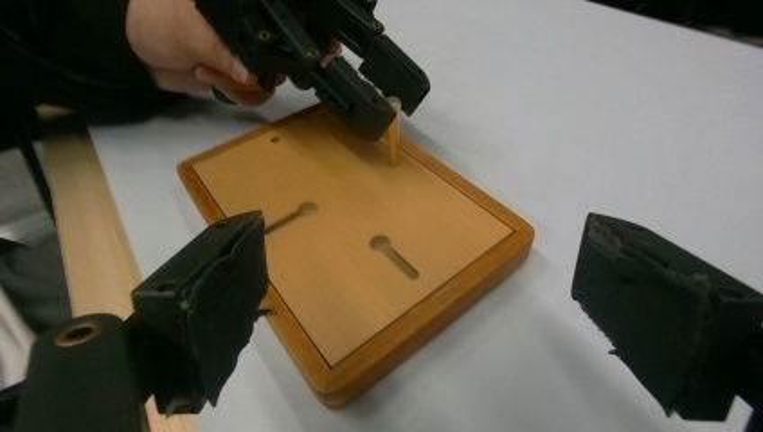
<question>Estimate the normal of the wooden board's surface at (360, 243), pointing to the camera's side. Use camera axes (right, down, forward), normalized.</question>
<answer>[-0.05, -0.68, -0.73]</answer>
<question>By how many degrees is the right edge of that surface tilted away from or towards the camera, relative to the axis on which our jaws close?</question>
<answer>4 degrees towards</answer>
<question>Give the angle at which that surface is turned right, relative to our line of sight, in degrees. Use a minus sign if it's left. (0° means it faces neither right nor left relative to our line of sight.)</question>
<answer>-7</answer>
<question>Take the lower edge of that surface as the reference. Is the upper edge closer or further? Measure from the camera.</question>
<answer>further</answer>
